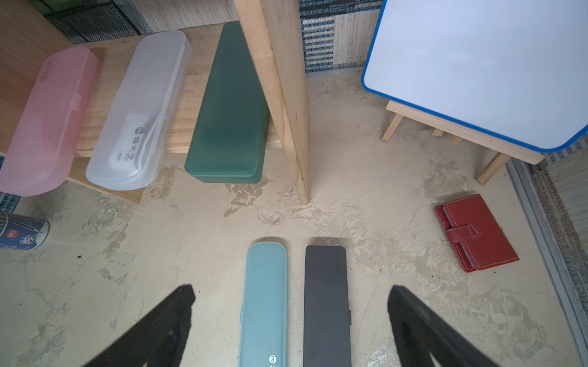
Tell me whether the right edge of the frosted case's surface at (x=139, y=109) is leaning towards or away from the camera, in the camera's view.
Towards.
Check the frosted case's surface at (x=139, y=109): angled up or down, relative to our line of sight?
Up.
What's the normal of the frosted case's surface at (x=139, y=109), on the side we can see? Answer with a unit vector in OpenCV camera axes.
x=-0.13, y=-0.39, z=-0.91
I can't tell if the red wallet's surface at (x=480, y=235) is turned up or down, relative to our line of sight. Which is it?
Up.
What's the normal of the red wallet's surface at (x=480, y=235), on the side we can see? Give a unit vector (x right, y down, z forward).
x=-0.09, y=-0.40, z=-0.91
